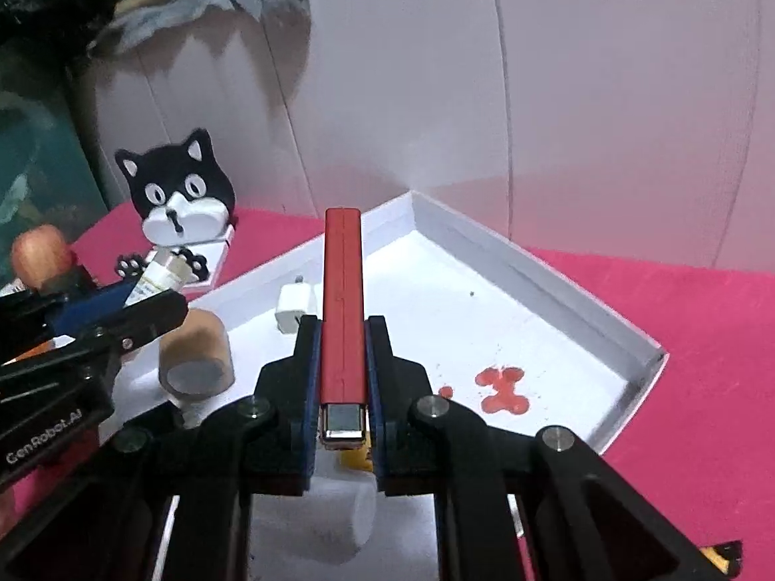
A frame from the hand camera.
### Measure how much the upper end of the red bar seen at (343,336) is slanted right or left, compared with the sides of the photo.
0°.

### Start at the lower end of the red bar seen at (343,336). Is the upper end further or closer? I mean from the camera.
Further.

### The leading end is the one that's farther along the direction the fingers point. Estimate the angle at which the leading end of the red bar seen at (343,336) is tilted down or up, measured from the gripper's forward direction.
28° up.

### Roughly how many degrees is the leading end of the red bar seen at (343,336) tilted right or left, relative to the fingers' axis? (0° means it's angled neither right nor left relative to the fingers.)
0°.

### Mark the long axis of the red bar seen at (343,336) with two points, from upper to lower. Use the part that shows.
(343,207) and (343,464)

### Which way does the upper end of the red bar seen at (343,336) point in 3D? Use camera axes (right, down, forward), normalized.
x=-0.07, y=-0.80, z=0.59

